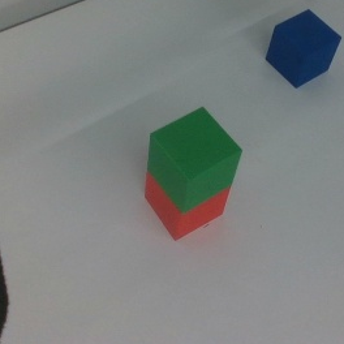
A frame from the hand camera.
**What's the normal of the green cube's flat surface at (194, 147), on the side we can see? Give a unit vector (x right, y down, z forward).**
(0.02, -0.47, -0.88)

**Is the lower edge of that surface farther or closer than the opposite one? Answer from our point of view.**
closer

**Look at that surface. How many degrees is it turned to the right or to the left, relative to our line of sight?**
4° right

